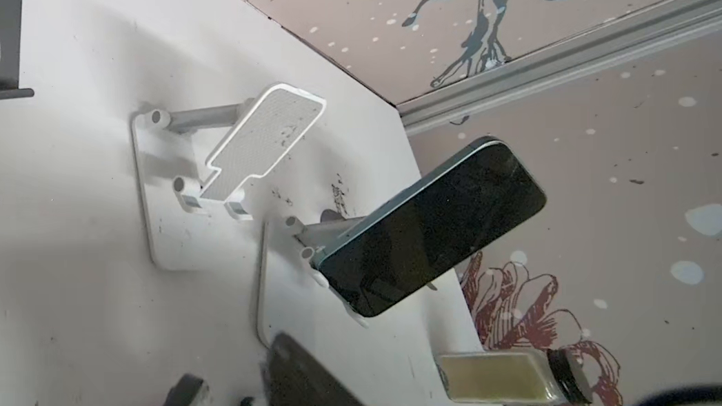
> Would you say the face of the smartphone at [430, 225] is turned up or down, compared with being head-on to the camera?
down
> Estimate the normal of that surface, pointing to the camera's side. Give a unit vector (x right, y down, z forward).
x=0.41, y=0.53, z=-0.74
